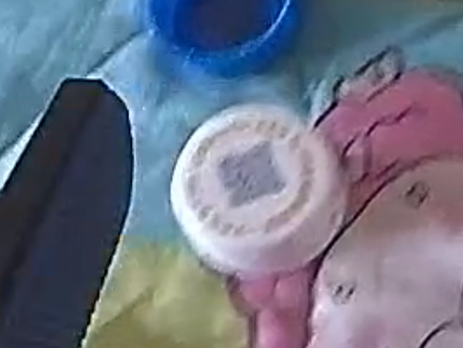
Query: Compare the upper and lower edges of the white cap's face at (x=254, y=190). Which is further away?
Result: The upper edge
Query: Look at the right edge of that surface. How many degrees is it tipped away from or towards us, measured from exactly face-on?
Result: 12° towards us
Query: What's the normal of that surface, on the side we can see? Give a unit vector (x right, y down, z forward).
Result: x=-0.21, y=-0.39, z=-0.89
